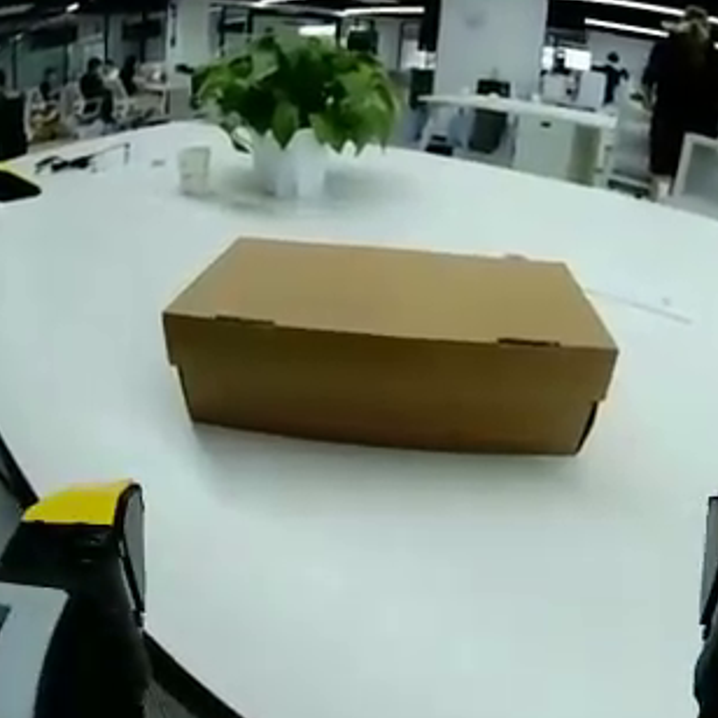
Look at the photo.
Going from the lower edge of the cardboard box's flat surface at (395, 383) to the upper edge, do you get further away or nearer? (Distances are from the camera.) nearer
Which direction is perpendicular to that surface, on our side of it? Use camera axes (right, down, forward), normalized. [-0.13, 0.58, -0.80]
